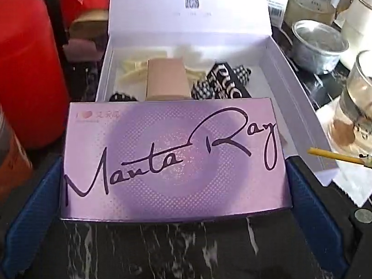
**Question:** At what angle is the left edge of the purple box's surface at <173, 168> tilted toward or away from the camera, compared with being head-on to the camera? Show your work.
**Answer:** Normal (right, down, forward): (0.06, -0.33, -0.94)
Result: 1° toward the camera

